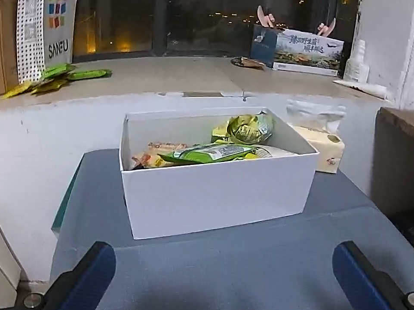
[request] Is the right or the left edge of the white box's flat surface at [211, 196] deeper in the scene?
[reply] Right
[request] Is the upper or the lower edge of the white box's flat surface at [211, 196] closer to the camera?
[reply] Upper
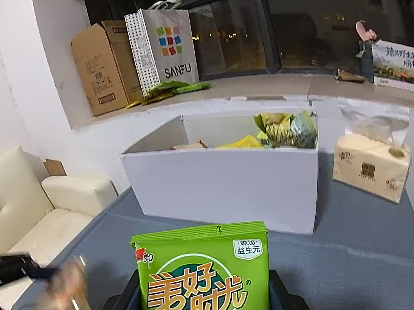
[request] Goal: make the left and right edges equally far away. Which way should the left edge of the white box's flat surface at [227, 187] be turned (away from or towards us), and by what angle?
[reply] Turn it towards us by 23°
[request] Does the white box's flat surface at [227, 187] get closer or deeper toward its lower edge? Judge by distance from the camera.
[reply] Deeper
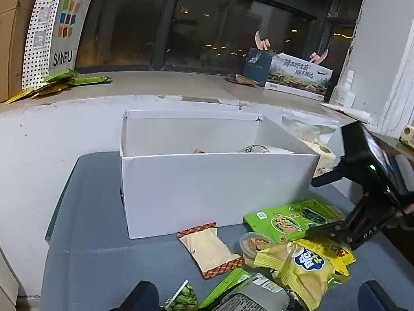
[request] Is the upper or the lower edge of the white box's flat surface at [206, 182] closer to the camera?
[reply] Upper
